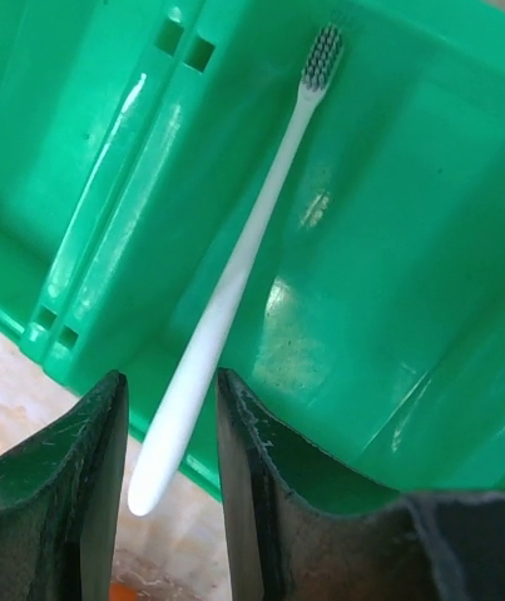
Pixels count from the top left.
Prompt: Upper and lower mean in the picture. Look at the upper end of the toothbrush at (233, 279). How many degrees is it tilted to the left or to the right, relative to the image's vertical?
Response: 22 degrees right.

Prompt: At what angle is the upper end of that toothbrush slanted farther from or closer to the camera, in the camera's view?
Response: 2 degrees closer.

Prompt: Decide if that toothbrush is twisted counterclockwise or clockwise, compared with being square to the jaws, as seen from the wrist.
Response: CW.

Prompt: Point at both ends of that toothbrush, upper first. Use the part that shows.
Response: (337, 27) and (135, 515)

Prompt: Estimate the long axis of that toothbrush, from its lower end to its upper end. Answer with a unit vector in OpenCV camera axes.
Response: [0.38, -0.92, -0.05]

